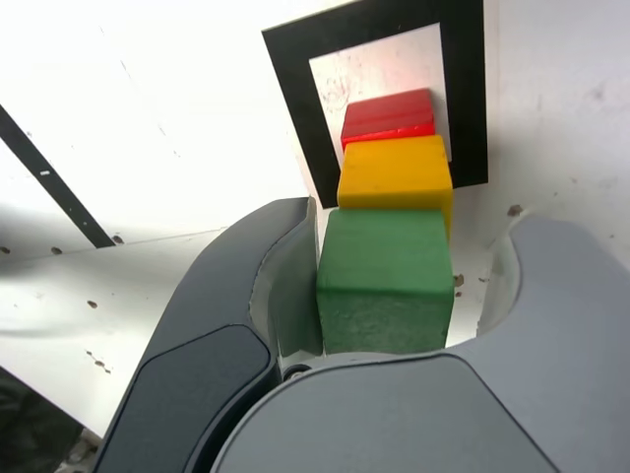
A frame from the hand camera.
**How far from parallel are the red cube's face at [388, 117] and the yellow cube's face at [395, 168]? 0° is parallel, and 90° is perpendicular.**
5°.

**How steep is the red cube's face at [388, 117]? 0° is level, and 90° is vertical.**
89°.

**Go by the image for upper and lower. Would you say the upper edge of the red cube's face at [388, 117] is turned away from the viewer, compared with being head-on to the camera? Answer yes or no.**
Yes.

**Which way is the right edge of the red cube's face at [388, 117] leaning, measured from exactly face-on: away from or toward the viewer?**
Toward.

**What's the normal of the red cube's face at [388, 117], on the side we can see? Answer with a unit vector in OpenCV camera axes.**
x=-0.29, y=-0.74, z=-0.61

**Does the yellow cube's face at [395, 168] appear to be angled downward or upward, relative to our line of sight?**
Up.

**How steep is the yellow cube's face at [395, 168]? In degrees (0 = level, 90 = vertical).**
89°.

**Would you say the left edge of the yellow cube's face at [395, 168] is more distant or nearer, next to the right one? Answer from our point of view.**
More distant.

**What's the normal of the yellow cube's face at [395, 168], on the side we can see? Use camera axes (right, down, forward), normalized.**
x=-0.20, y=-0.77, z=-0.61

